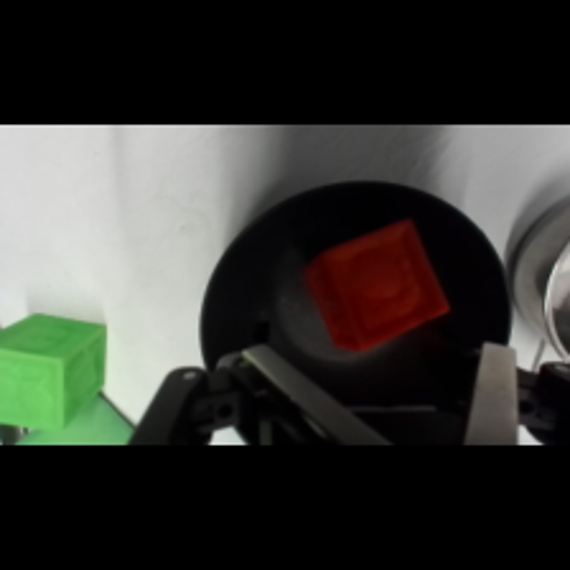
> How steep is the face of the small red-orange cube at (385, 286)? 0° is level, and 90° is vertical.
12 deg
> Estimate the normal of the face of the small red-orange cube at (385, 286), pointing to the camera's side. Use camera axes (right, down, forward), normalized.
[0.06, 0.06, -1.00]
